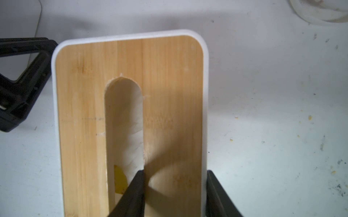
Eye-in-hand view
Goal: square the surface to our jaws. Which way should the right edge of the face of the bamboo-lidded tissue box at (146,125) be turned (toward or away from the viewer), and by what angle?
Turn it 11° away from the viewer
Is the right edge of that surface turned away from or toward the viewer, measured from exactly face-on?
Toward the viewer
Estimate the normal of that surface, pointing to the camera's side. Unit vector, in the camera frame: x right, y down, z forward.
(-0.19, 0.05, -0.98)
